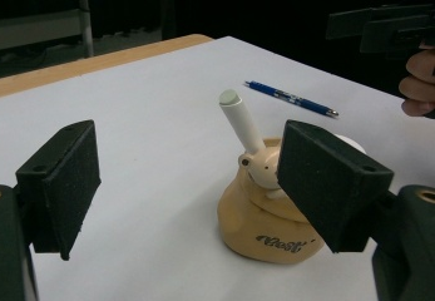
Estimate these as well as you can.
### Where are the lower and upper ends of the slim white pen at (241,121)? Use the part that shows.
(258,151) and (224,91)

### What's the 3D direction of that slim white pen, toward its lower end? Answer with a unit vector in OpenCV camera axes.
x=0.42, y=0.60, z=0.68

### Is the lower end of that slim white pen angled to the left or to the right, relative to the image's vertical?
To the right.

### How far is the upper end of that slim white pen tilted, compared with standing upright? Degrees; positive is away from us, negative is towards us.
-19

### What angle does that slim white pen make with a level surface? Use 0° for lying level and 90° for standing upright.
54°.

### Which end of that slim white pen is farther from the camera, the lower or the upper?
The lower end.

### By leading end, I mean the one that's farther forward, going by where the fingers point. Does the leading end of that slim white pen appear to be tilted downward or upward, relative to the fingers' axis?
Downward.

